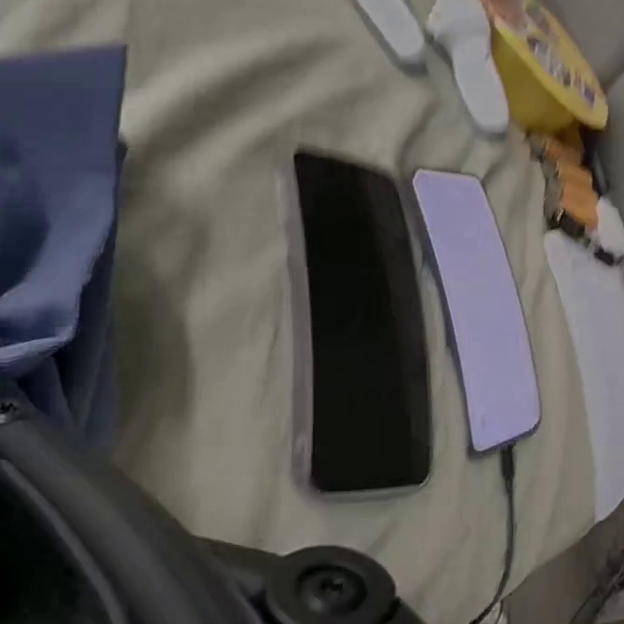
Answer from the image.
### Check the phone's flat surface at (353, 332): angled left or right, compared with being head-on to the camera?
Right.

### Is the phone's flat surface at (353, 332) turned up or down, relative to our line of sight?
Up.

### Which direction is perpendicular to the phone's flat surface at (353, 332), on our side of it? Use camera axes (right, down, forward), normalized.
x=0.60, y=-0.31, z=-0.73

